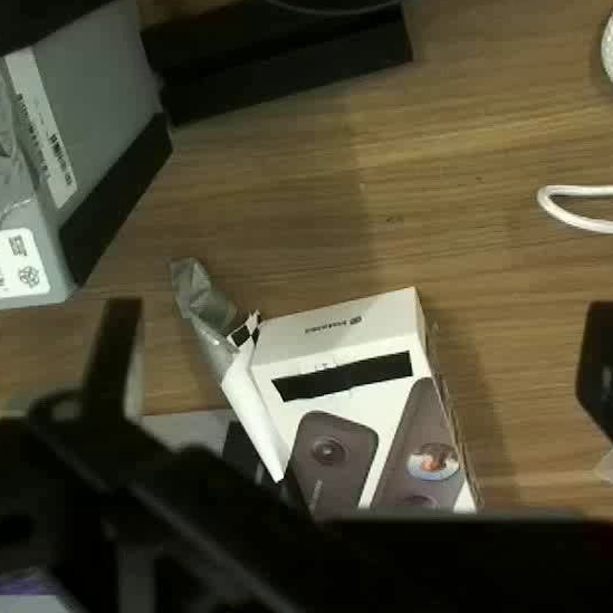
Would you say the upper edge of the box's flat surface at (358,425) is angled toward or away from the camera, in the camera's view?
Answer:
toward the camera
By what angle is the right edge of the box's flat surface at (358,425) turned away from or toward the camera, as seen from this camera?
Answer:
5 degrees toward the camera
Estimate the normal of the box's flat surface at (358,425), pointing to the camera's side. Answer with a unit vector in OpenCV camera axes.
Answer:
(-0.11, 0.48, -0.87)
